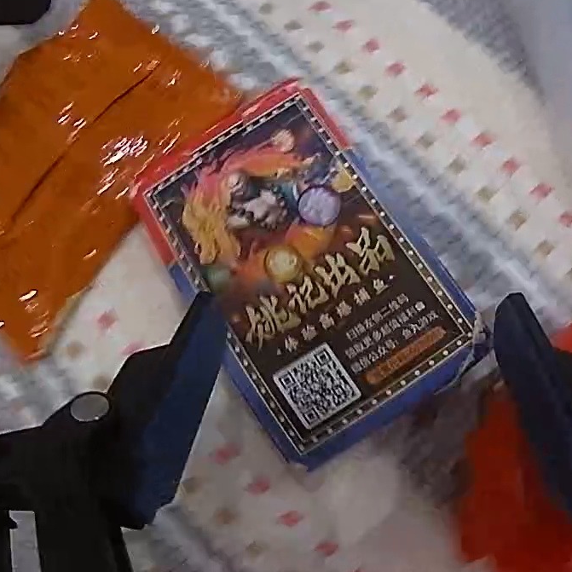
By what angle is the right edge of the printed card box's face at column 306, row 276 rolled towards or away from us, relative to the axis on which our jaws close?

towards by 2°

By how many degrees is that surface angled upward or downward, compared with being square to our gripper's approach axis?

up by 32°

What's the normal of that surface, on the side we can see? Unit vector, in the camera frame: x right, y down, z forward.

x=-0.18, y=-0.09, z=-0.98

